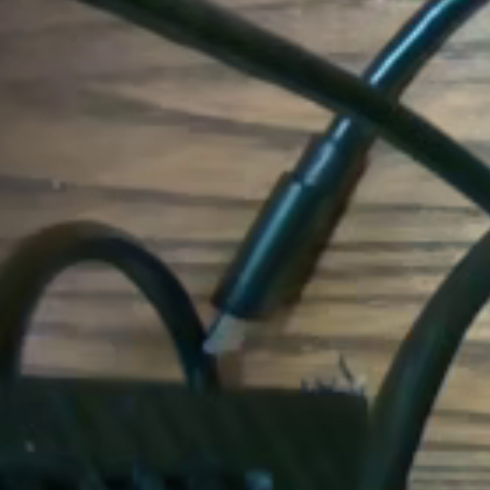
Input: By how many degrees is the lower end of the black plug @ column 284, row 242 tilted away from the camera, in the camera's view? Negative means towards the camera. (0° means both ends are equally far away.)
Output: 16
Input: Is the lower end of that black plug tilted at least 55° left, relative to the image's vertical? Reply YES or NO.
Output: NO
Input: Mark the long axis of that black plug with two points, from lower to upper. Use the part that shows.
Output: column 213, row 352 and column 353, row 134
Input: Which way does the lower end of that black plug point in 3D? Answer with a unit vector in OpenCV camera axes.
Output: x=-0.49, y=0.82, z=0.29
